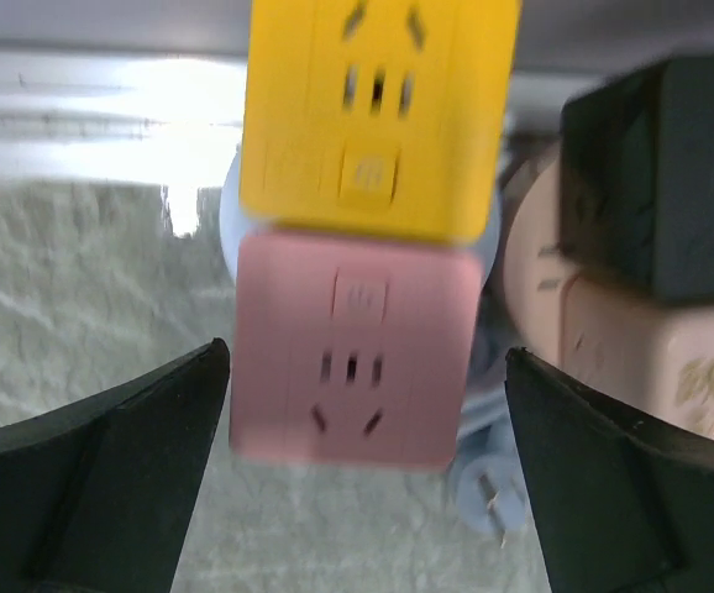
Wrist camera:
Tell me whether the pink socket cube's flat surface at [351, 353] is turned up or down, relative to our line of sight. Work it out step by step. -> Normal (right, down, forward): (0.00, 0.23, -0.97)
Result: down
